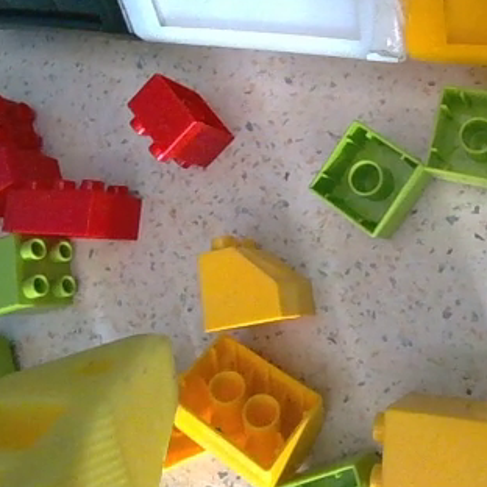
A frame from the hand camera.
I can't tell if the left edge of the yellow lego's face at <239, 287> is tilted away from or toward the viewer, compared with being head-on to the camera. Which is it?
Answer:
Away from the viewer
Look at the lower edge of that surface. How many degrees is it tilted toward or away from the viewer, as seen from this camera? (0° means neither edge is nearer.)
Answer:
1 deg toward the viewer
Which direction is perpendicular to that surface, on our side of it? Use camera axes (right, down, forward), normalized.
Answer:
x=-0.49, y=-0.08, z=-0.87
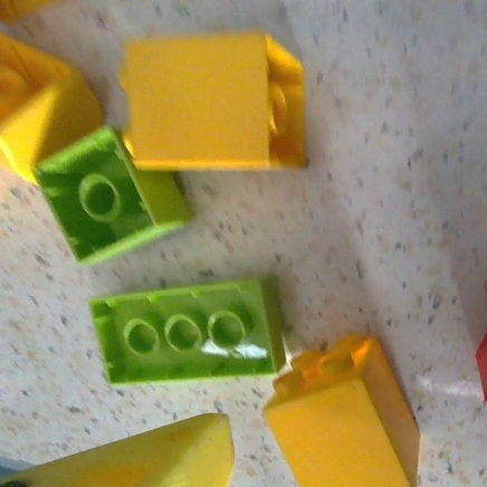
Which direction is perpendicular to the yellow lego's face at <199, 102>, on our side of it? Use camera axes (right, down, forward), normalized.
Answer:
x=-0.42, y=0.12, z=-0.90
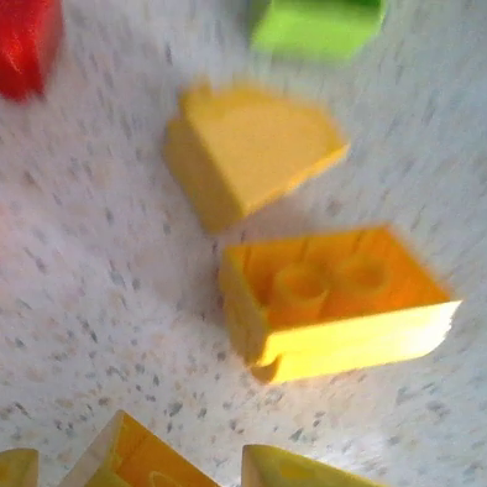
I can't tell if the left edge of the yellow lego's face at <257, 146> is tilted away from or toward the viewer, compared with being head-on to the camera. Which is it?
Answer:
Toward the viewer
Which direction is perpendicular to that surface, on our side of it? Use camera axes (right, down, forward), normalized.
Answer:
x=0.30, y=-0.19, z=-0.94
